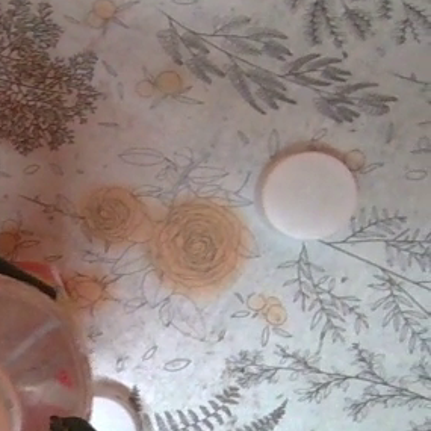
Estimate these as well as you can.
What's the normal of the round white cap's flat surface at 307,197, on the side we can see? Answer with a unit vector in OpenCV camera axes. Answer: x=0.22, y=-0.05, z=-0.97
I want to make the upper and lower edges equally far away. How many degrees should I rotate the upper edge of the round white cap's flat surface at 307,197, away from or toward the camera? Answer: turn it toward the camera by 5 degrees
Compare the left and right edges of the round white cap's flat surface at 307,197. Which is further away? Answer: the right edge
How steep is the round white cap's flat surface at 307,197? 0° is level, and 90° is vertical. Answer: 1 degree
